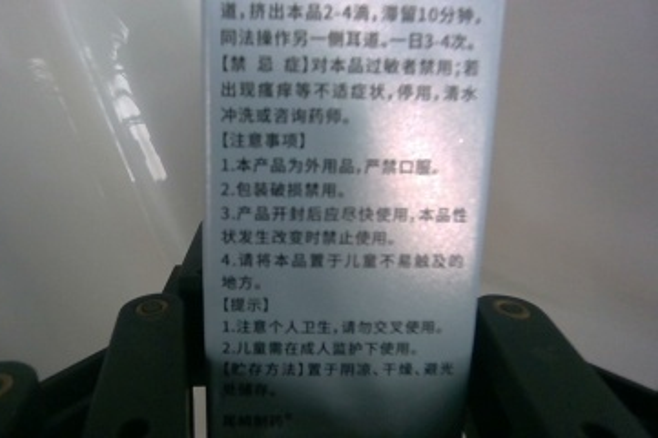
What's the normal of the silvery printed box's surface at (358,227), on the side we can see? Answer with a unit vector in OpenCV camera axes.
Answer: (0.15, 0.14, -0.98)
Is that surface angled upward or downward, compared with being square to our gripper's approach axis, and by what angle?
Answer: upward by 10 degrees
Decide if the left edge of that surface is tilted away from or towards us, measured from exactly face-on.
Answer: towards us
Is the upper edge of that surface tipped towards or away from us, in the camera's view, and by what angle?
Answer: towards us by 10 degrees
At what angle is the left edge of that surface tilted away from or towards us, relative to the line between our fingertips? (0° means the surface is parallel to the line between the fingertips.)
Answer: 0 degrees
